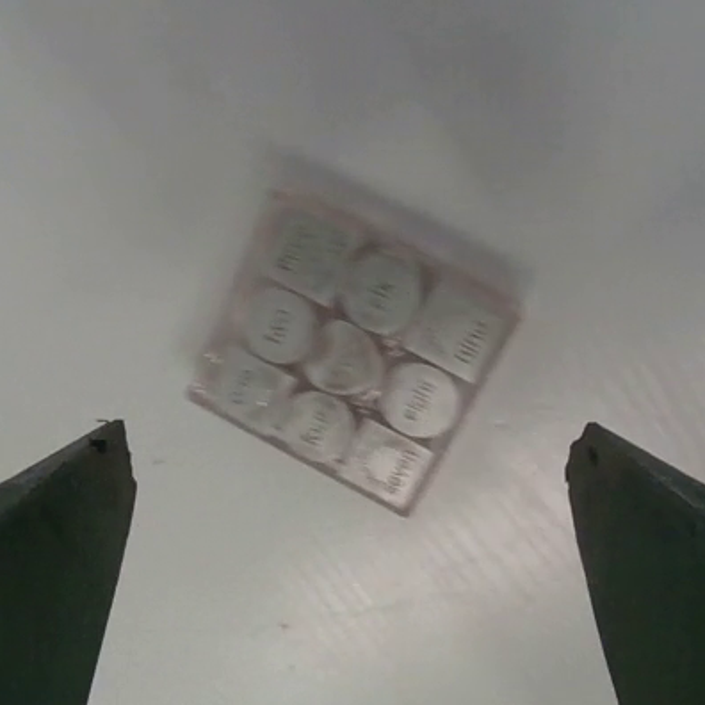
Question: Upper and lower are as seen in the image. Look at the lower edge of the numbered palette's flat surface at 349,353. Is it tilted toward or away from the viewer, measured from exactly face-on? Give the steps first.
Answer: Normal (right, down, forward): (-0.24, 0.25, -0.94)
Result: Away

